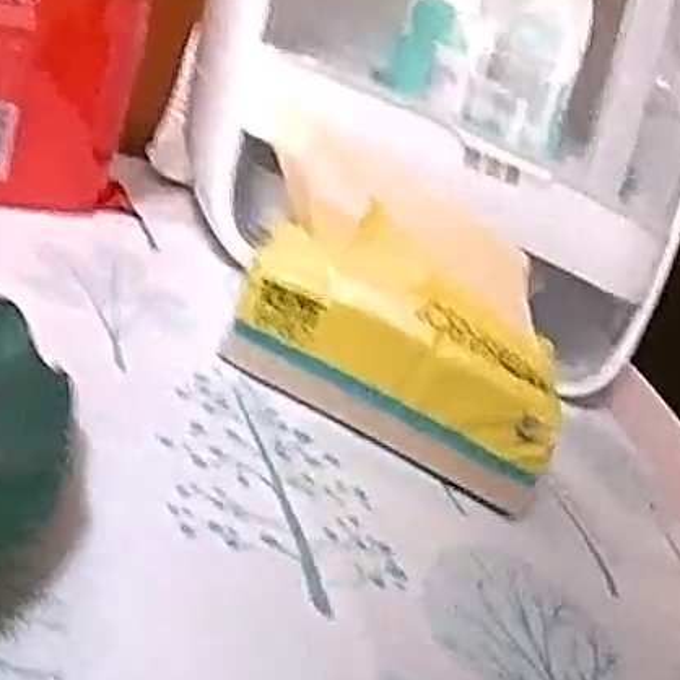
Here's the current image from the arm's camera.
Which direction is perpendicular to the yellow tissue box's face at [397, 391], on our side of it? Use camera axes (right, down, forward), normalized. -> x=-0.13, y=0.28, z=-0.95
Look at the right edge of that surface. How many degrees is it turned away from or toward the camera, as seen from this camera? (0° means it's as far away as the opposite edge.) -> 5° toward
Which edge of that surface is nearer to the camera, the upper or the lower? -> upper
